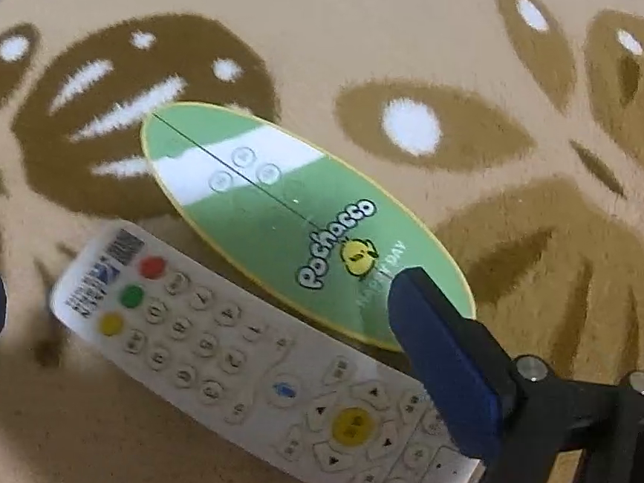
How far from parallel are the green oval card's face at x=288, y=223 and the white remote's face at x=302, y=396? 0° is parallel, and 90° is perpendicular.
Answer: 3°
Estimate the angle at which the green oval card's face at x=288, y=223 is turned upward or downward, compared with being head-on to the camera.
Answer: 24° upward
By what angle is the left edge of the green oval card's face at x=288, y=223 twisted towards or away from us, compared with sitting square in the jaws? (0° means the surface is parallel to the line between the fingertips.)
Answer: 9° away from us
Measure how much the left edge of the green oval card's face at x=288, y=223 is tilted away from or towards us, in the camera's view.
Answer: 1° towards us
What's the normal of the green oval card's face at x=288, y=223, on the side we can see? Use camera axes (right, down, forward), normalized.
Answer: (0.09, -0.37, -0.93)
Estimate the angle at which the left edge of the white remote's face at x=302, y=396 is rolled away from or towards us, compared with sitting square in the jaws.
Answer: 11° away from us
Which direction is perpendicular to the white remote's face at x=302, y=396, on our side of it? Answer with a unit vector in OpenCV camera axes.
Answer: (0.06, -0.33, -0.94)
